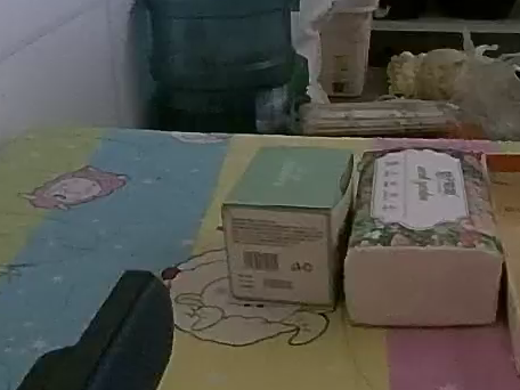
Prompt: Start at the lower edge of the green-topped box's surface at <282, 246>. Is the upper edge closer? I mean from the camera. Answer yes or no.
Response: Yes.

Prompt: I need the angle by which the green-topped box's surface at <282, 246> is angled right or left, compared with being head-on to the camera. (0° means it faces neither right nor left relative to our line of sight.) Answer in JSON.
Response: {"direction": "left", "degrees": 15}

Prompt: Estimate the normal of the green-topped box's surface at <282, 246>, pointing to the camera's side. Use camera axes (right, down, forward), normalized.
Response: [-0.26, 0.41, -0.88]

